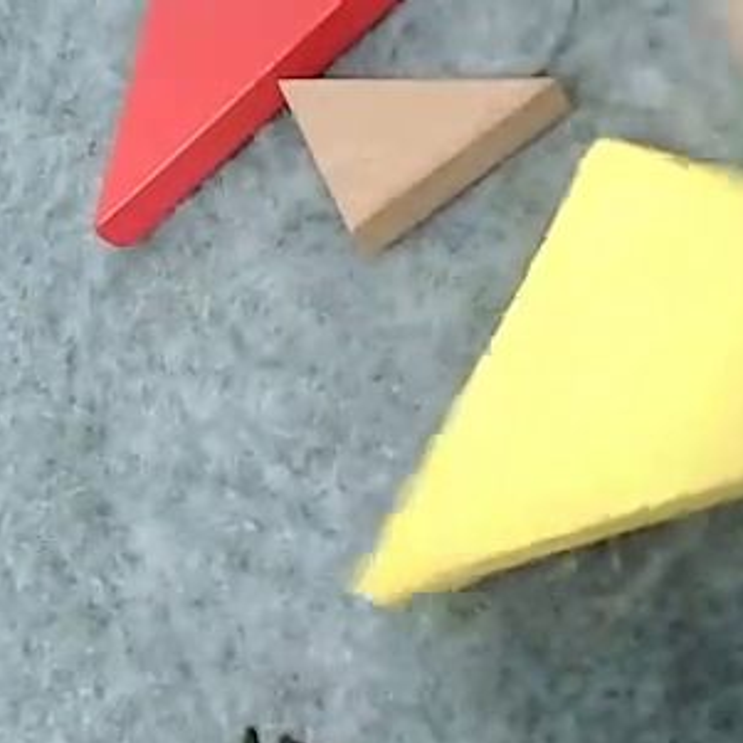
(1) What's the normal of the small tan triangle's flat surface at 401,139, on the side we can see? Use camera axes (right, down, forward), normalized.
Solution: [-0.48, -0.27, -0.84]
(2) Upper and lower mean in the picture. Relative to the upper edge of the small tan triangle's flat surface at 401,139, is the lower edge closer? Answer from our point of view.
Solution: yes
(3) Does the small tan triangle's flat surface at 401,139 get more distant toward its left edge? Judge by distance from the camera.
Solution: yes
